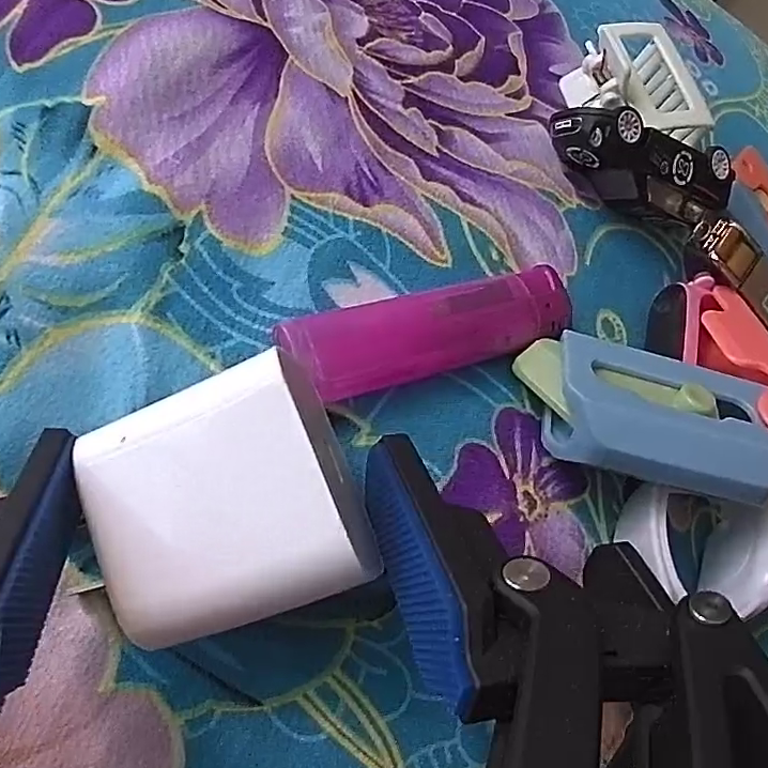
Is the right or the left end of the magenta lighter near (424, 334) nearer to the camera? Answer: Left.
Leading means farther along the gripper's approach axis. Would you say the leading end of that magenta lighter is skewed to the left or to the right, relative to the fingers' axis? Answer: Right.
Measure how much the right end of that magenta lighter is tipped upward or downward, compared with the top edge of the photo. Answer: Up by 14°.
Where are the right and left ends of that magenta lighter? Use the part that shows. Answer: (568, 295) and (279, 369)
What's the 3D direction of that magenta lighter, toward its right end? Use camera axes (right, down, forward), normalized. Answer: x=0.86, y=-0.23, z=0.46
